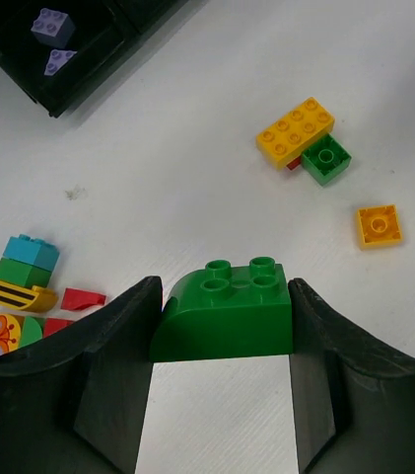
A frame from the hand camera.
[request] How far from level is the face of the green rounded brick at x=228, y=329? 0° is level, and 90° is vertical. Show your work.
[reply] Normal (right, down, forward): (-0.08, 0.25, -0.96)
Up: (-0.17, -0.28, -0.94)
Result: 31°
